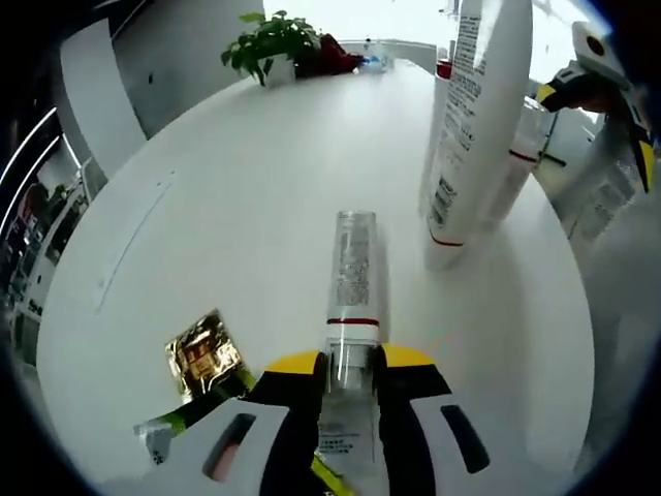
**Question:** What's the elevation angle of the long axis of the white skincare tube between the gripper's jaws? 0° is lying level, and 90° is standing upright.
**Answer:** 1°.

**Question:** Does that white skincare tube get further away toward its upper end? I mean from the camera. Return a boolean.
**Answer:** True

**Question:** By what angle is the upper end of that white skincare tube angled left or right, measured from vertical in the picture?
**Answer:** Right by 2°.

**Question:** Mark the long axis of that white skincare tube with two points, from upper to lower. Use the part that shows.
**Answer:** (355, 212) and (350, 394)

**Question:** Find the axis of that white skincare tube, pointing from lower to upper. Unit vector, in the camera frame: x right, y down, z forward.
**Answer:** x=0.08, y=-0.80, z=0.59

